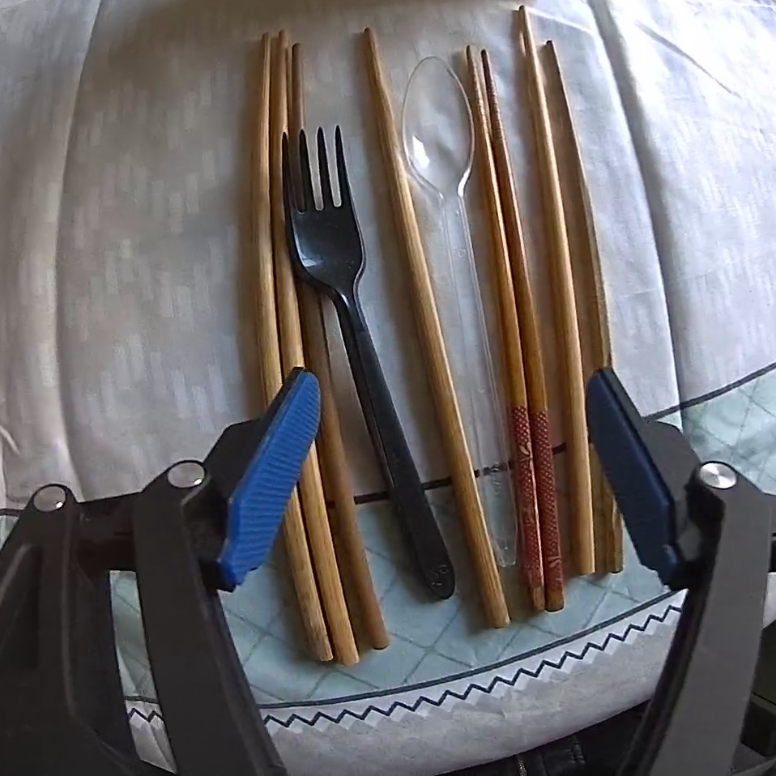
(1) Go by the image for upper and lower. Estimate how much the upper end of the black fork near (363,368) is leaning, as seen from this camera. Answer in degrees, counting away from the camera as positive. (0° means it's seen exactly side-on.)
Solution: -2
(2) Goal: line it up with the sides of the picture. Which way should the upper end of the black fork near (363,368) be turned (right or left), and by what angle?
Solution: turn it 18 degrees right
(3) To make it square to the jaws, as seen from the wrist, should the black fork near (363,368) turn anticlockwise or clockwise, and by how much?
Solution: turn it 20 degrees clockwise
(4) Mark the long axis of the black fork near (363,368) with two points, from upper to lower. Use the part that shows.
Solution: (296,132) and (449,596)
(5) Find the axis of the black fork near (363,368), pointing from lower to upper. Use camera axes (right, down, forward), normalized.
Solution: [-0.31, -0.95, -0.08]
